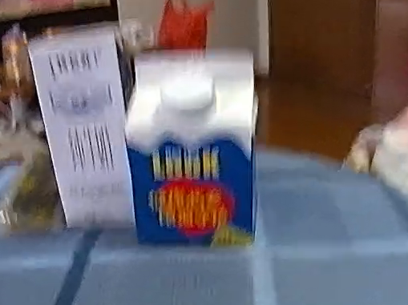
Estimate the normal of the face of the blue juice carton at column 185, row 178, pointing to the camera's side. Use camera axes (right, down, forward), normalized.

x=-0.11, y=0.28, z=-0.95

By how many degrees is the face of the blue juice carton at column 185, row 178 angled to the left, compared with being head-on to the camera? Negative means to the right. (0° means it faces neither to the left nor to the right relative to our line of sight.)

9

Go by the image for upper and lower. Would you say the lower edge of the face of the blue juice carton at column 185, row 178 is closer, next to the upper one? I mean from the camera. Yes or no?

No.

